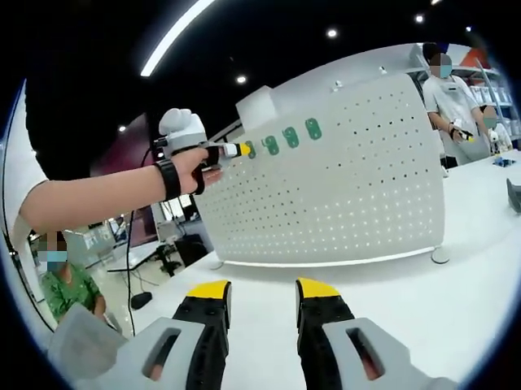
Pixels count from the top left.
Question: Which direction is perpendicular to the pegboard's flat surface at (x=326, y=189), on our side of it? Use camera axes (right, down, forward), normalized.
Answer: [-0.54, 0.26, -0.80]

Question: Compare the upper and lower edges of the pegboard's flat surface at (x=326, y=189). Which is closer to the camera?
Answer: Upper

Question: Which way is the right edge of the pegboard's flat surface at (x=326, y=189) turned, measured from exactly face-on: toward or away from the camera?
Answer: Toward

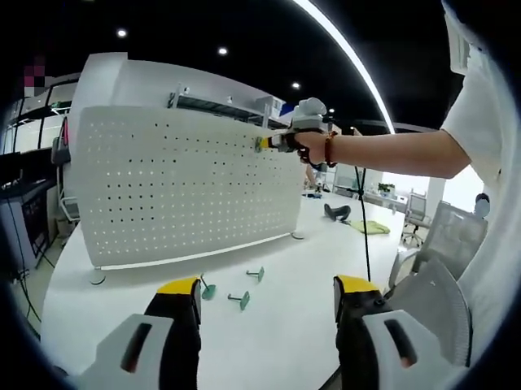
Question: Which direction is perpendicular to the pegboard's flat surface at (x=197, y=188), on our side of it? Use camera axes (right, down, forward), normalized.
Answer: [0.63, 0.23, -0.74]

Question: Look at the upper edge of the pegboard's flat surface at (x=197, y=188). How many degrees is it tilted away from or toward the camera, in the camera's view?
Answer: Toward by 12°

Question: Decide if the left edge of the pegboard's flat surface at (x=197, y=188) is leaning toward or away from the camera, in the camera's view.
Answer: Toward

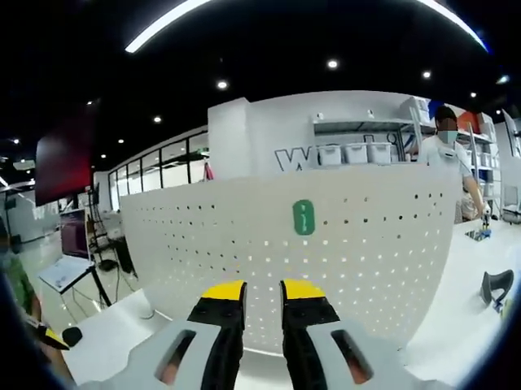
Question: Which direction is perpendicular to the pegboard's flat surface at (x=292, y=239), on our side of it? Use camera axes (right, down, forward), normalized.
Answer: [-0.33, 0.10, -0.94]

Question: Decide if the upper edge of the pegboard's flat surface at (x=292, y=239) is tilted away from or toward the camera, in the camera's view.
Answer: Toward

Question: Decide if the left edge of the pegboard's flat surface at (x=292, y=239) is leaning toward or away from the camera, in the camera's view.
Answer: Away

